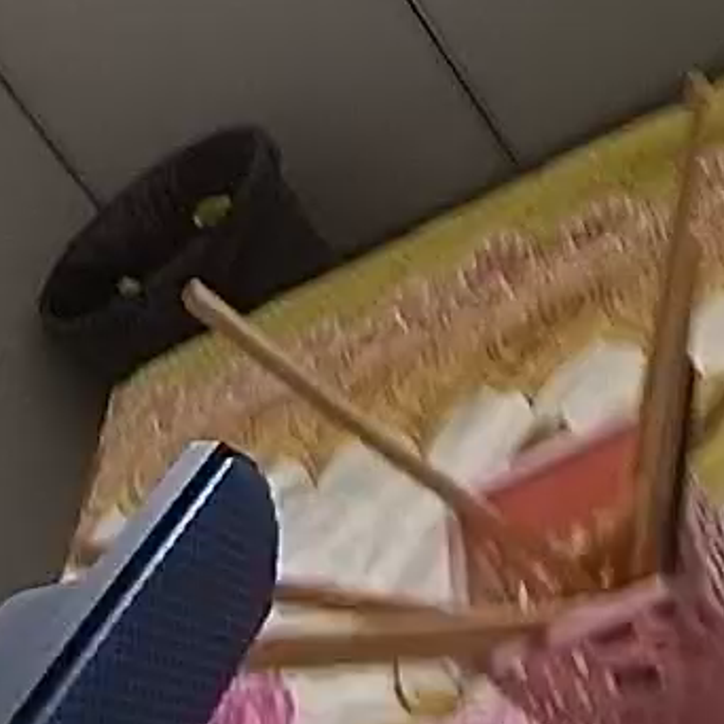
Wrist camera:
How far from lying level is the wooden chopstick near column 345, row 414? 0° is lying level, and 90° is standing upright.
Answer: 49 deg
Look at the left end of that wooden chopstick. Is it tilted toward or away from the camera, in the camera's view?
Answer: away
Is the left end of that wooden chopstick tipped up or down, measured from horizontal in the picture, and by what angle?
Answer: up by 37 deg
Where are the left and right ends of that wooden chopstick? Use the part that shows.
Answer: column 186, row 289 and column 509, row 532
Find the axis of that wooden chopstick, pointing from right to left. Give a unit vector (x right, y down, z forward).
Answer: (-0.79, -0.58, 0.18)
